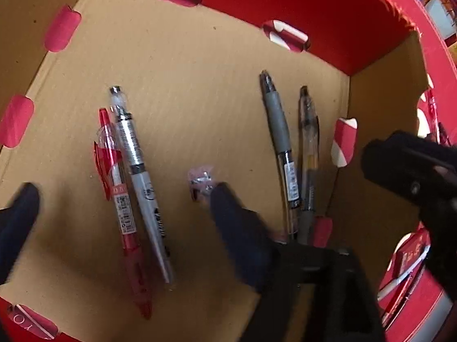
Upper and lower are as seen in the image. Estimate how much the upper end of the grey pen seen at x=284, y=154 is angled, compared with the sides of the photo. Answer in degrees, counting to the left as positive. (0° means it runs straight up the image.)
11
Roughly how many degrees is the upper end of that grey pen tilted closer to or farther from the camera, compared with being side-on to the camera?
closer by 5°
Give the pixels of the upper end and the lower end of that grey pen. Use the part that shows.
x=262, y=71 and x=294, y=239
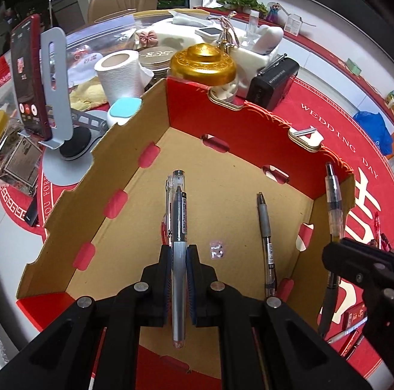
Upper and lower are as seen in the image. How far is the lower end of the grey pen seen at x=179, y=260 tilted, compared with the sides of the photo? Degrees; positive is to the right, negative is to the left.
0
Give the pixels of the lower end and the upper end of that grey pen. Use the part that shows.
x=179, y=348 and x=179, y=170
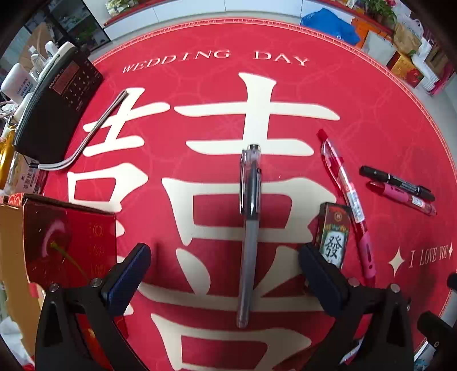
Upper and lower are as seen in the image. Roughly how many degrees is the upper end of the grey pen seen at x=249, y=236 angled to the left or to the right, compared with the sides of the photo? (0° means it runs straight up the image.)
right by 3°
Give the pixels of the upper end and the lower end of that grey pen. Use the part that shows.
x=251, y=144 and x=242, y=328
